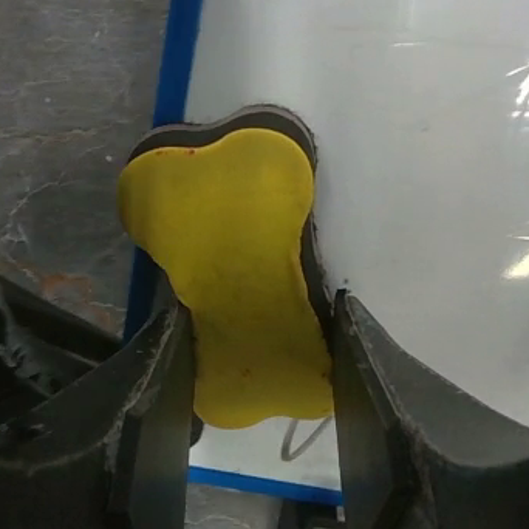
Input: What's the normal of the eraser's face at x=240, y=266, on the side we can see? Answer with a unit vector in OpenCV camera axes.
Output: (-0.02, 0.48, -0.87)
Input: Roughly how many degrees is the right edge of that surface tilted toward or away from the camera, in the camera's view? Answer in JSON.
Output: {"direction": "toward", "degrees": 3}
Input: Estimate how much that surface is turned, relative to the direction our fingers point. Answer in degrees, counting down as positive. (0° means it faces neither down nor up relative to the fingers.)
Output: -24
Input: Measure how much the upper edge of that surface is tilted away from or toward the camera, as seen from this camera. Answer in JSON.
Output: {"direction": "toward", "degrees": 29}
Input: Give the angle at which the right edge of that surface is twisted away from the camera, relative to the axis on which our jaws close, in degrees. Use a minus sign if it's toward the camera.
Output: 0
